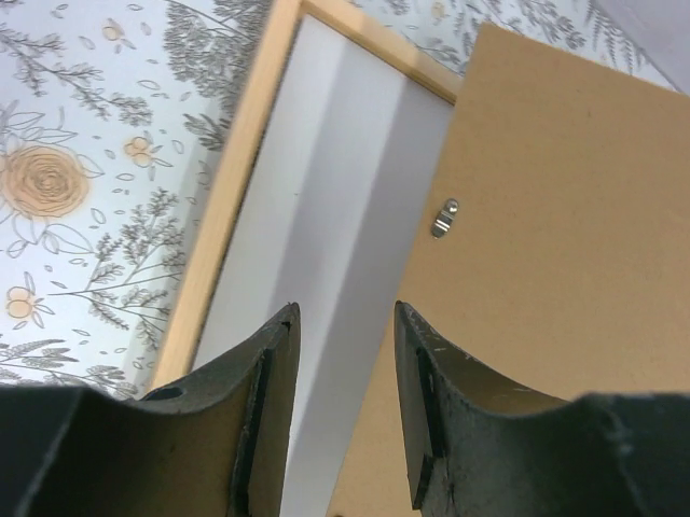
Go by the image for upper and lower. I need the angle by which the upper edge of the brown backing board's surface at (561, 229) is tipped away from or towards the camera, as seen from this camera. away by 4°
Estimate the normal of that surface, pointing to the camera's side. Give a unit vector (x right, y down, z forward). x=0.04, y=0.00, z=-1.00
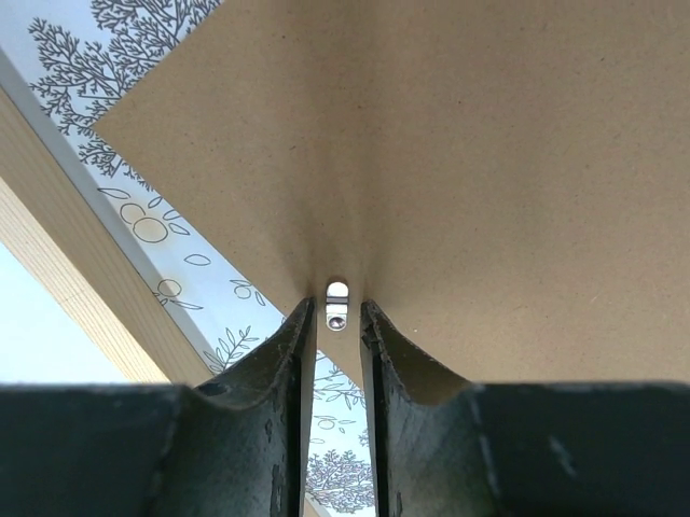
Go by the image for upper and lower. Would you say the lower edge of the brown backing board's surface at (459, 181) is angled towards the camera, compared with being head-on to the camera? no
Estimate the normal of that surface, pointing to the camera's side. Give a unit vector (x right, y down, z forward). x=0.00, y=0.55, z=-0.84
